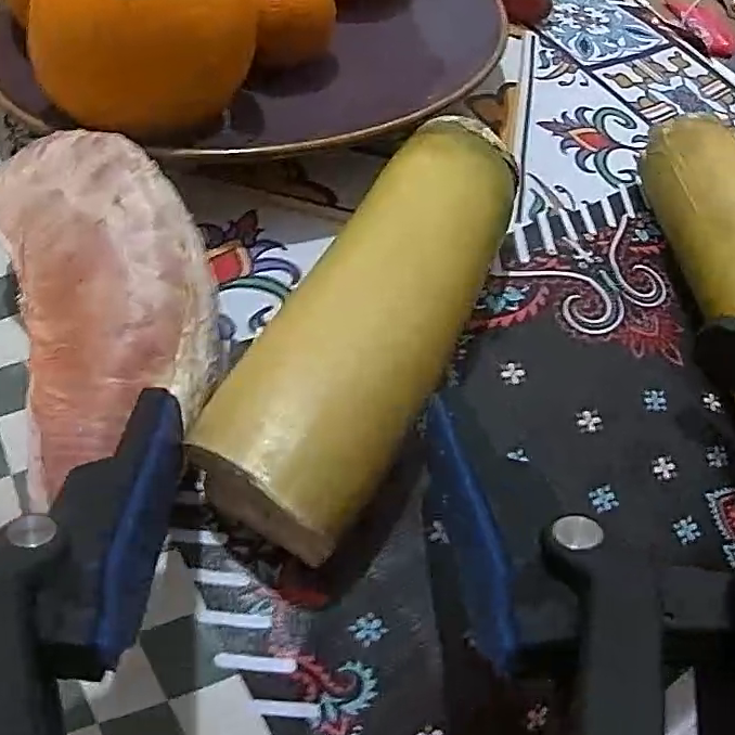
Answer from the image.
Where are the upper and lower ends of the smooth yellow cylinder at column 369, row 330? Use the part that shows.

column 490, row 131 and column 241, row 524

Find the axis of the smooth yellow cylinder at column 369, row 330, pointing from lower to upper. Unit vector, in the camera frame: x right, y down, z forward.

[0.45, -0.74, 0.49]

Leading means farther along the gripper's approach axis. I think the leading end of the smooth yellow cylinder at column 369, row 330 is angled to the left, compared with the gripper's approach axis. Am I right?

no

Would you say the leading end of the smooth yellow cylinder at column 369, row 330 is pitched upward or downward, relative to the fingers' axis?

up

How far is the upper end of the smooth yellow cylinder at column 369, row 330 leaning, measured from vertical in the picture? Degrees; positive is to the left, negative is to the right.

-32

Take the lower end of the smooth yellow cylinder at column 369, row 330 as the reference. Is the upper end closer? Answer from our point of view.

no

